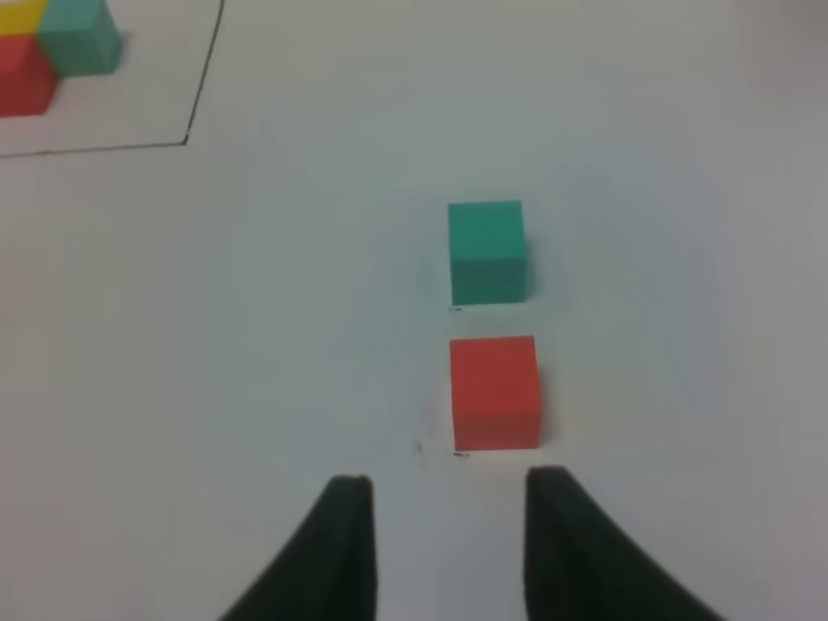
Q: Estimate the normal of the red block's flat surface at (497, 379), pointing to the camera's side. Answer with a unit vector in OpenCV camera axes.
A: [-0.10, -0.54, -0.83]
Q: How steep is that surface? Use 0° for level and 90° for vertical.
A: 4°
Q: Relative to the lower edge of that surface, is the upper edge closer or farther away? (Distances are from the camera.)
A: Farther away
